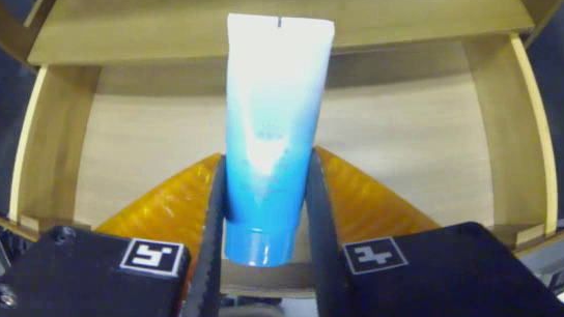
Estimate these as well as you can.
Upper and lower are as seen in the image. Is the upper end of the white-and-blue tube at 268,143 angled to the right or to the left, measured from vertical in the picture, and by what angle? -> 5 deg right.
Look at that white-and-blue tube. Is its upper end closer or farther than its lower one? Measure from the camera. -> Closer.
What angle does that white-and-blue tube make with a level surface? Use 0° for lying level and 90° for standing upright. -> 34 deg.
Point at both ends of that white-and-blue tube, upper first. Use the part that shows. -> 279,16 and 257,266
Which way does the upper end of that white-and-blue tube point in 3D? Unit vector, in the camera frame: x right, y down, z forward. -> [0.07, -0.90, -0.43]
